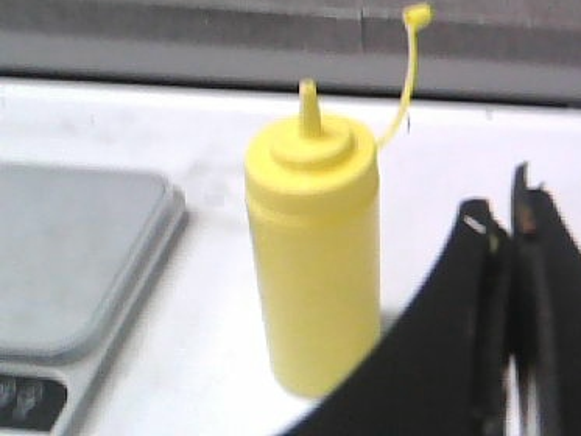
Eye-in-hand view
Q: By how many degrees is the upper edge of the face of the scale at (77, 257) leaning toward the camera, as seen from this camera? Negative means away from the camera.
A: -44
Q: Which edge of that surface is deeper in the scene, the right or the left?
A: Left
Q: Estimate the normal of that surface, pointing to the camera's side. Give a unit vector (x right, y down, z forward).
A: x=-0.07, y=-0.70, z=-0.71
